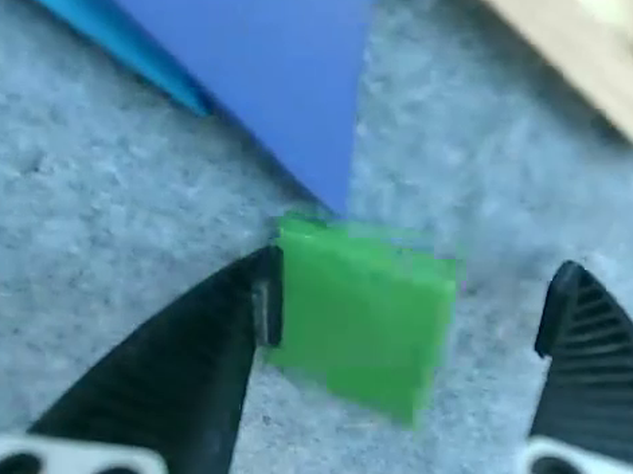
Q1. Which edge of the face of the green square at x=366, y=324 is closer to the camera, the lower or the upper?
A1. upper

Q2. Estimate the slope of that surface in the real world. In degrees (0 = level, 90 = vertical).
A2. 9°

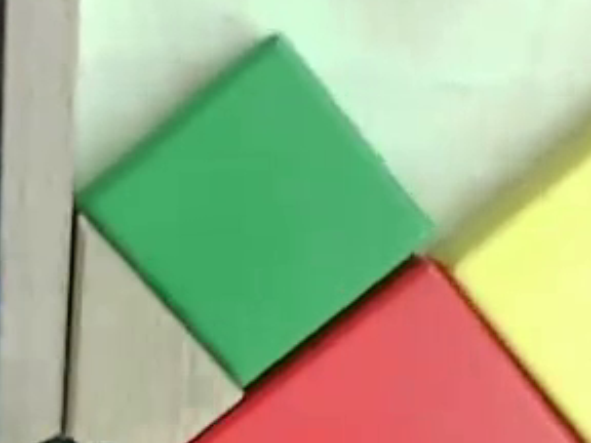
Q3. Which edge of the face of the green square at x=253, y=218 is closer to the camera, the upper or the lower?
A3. upper

